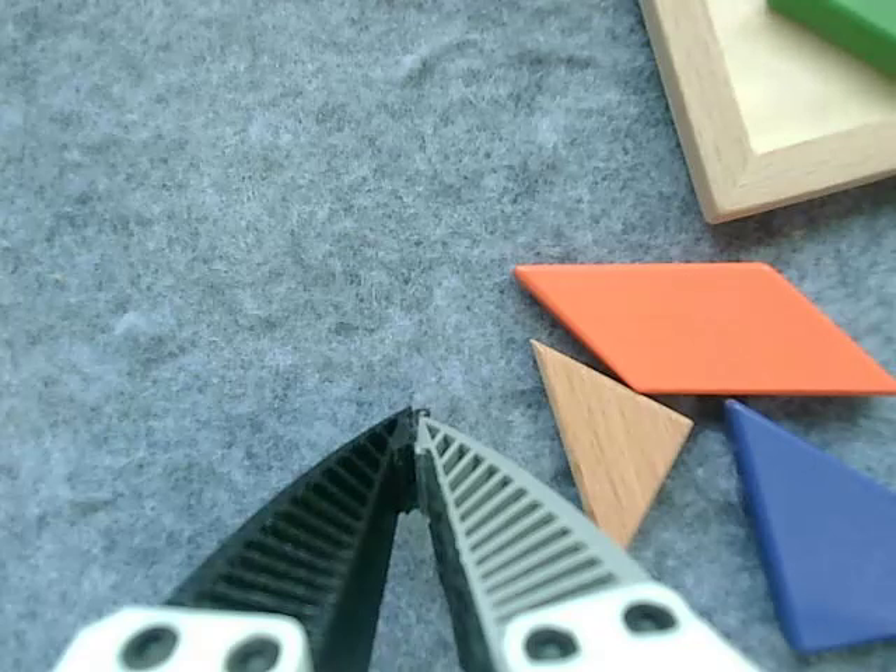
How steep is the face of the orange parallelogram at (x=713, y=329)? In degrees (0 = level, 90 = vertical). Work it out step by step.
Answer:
Normal (right, down, forward): (-0.12, -0.09, -0.99)
Up: (-0.12, -0.07, -0.99)
Result: 1 degree
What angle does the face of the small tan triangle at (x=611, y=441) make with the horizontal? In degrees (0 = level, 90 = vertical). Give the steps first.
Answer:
Normal (right, down, forward): (-0.11, -0.08, -0.99)
Up: (-0.12, -0.07, -0.99)
Result: 0 degrees
